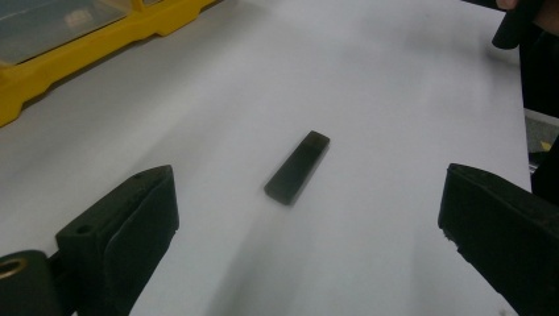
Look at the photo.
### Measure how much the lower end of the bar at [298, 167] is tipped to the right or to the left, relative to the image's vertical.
left by 37 degrees

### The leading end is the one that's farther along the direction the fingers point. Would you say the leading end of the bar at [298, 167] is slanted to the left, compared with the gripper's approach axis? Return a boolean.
false

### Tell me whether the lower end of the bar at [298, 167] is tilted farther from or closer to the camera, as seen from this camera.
closer

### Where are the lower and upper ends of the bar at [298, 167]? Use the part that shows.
[273, 200] and [323, 134]

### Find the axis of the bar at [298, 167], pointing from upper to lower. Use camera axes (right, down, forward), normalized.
(-0.53, 0.64, -0.55)

